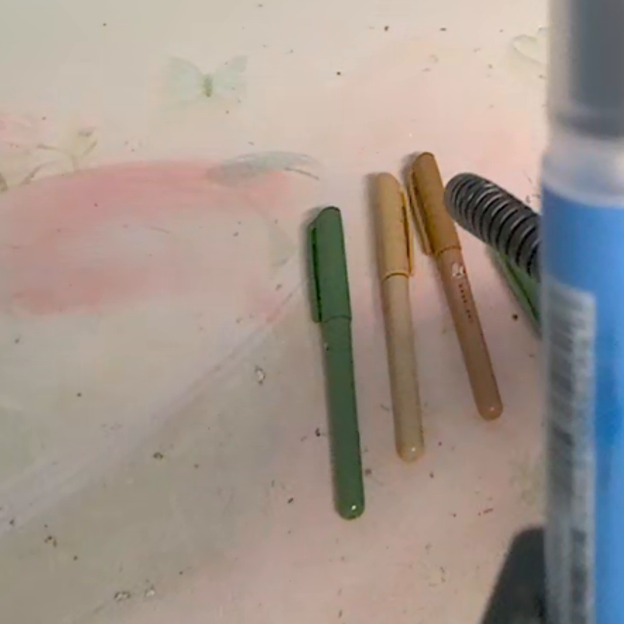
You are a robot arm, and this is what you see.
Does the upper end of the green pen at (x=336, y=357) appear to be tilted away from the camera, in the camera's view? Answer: yes
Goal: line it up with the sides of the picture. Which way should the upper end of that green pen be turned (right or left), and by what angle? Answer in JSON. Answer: {"turn": "right", "degrees": 6}
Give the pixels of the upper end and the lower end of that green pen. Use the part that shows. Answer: (x=321, y=207) and (x=353, y=519)
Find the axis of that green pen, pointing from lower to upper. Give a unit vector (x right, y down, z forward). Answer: x=-0.12, y=-0.85, z=0.51
